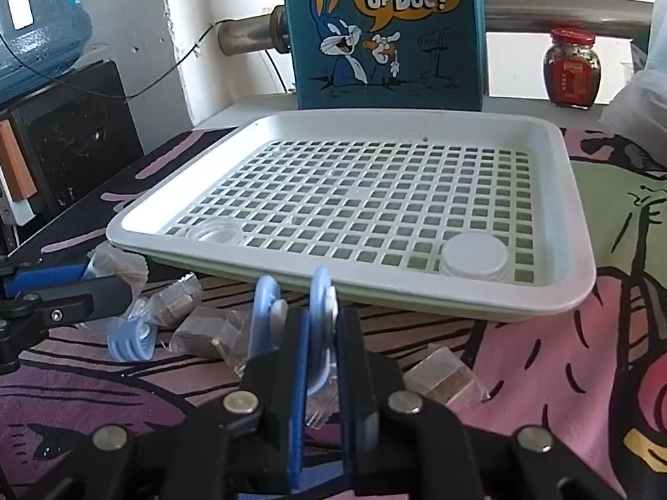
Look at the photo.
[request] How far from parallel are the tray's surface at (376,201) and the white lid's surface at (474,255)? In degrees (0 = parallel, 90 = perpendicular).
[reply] 2°.
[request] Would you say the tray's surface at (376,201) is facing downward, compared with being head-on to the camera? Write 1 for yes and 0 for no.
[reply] 0
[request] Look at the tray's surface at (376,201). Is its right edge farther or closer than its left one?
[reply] Closer.
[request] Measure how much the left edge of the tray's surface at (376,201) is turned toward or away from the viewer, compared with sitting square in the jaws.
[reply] Away by 8°.
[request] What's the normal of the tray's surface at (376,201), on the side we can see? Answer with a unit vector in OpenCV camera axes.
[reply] (-0.13, -0.81, -0.58)
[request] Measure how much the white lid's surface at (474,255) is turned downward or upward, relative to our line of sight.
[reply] Up by 51°.
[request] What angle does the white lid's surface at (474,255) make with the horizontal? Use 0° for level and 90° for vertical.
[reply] 2°.
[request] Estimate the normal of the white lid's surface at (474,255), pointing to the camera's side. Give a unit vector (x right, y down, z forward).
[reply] (-0.13, -0.79, -0.60)
